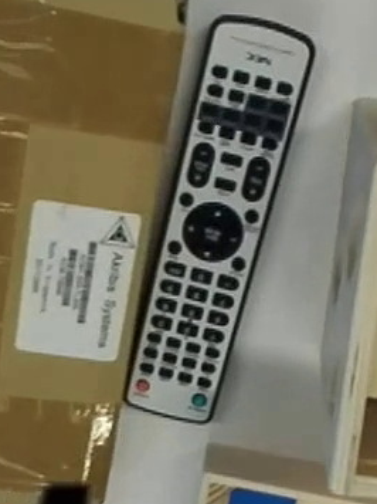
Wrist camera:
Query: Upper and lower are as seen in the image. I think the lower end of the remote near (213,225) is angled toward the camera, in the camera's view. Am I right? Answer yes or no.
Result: No
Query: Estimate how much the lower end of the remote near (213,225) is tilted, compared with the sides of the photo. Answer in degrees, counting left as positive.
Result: 15
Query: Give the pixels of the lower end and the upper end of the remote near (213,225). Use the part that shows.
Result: (163,415) and (266,21)
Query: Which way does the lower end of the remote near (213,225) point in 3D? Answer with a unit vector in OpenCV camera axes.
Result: x=-0.24, y=0.93, z=0.28
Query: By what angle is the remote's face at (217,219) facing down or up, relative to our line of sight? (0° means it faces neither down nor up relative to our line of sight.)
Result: Down by 15°
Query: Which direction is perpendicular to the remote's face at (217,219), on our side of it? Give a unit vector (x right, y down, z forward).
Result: x=-0.04, y=0.28, z=-0.96
